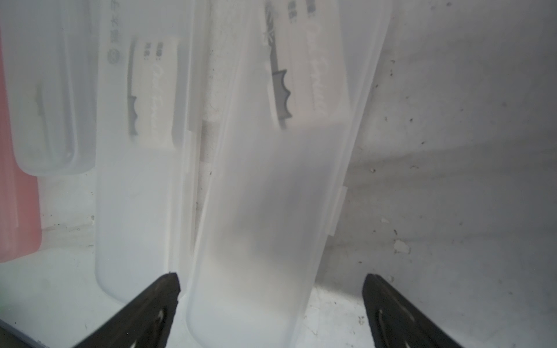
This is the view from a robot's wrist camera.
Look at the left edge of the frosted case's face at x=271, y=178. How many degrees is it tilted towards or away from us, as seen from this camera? 14° away from us
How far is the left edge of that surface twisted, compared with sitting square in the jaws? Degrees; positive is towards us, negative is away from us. -13
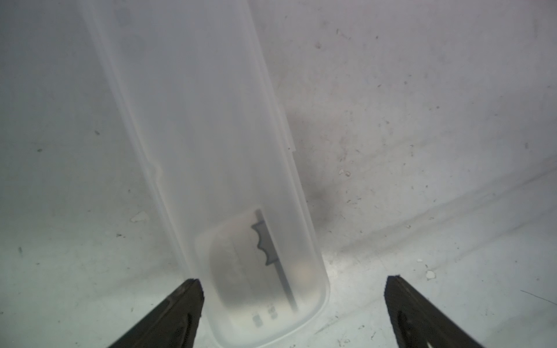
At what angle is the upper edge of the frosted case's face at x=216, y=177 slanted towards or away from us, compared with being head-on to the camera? 6° towards us
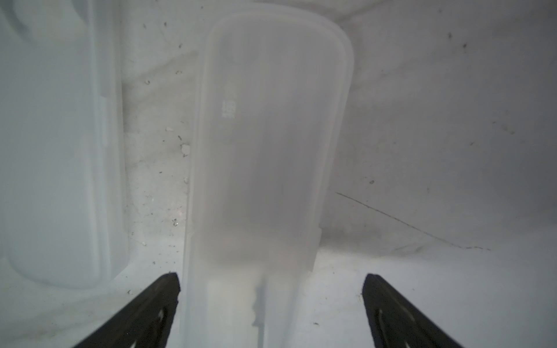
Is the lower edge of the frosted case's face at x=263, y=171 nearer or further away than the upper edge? Further away
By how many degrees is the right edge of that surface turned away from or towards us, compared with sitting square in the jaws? 3° towards us
